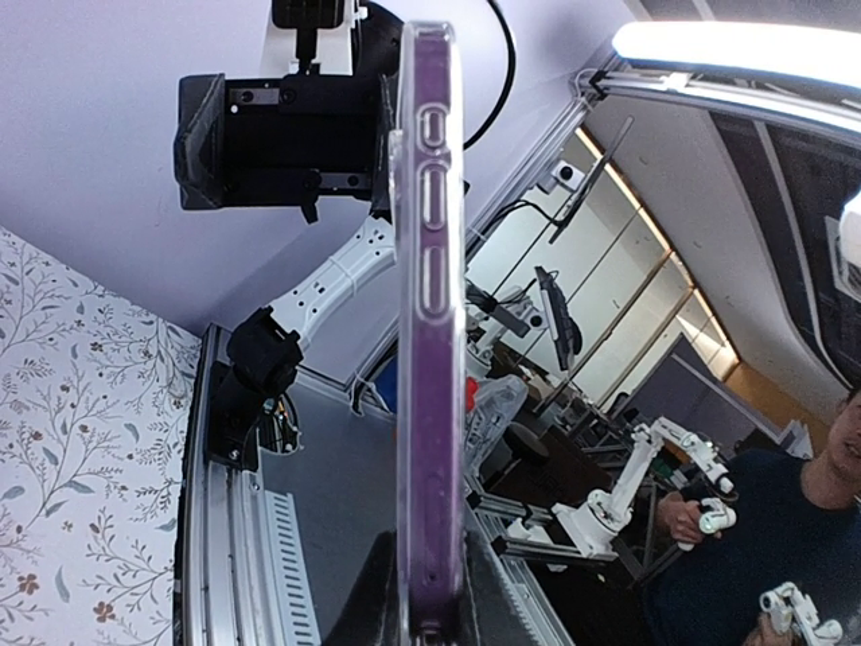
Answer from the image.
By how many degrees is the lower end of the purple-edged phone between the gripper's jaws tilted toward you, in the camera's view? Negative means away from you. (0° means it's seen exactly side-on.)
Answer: 10
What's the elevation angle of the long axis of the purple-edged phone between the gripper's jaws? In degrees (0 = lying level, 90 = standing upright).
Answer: 47°
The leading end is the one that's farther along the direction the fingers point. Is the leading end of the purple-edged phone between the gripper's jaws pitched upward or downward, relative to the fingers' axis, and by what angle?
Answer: 57° upward
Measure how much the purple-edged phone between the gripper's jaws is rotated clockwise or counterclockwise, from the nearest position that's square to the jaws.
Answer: 0°
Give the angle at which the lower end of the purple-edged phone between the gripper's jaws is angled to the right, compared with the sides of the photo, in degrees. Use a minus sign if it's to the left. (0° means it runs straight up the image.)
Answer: 1
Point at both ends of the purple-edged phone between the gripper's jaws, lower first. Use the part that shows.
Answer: (434, 642) and (428, 23)
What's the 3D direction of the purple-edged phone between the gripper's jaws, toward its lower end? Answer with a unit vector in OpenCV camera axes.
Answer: [0.01, 0.99, -0.13]
